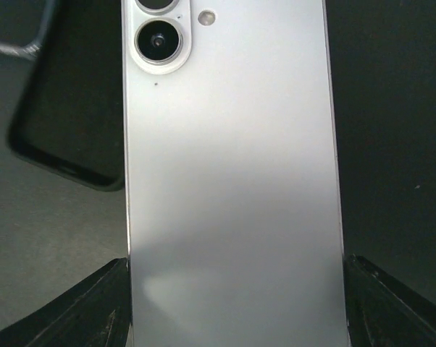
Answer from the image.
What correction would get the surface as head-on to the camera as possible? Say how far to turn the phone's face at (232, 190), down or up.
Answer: turn it up by 3°
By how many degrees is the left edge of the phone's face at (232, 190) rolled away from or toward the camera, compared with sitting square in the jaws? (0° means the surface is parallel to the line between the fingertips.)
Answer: toward by 2°
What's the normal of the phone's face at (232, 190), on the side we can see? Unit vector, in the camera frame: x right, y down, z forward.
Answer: [-0.02, 0.00, -1.00]
